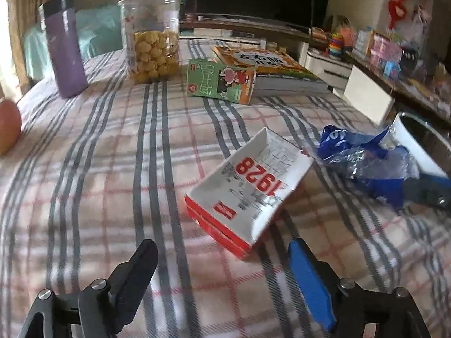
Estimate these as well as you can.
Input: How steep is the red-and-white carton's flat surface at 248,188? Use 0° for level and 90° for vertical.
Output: 9 deg.
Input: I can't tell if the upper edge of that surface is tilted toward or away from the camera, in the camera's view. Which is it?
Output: Away.
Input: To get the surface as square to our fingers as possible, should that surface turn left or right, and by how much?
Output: Turn it left by 5 deg.
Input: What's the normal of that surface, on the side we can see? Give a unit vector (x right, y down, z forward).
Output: [0.09, -0.56, -0.82]
